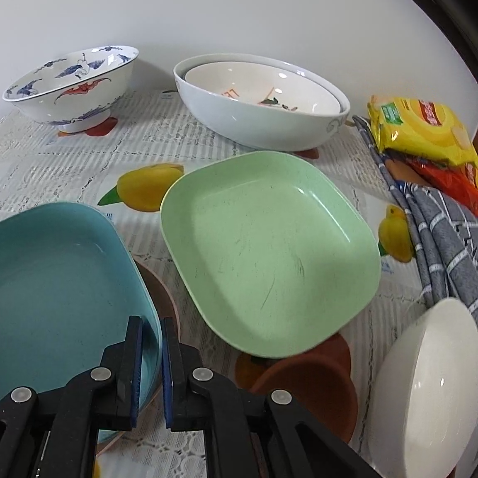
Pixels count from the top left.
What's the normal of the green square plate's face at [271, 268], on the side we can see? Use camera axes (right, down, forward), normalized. [0.16, -0.54, -0.82]
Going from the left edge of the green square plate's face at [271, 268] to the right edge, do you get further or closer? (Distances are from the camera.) Further.
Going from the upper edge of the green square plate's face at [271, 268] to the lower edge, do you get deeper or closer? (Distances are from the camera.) Closer.
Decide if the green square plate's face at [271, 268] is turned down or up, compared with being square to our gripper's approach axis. Up.
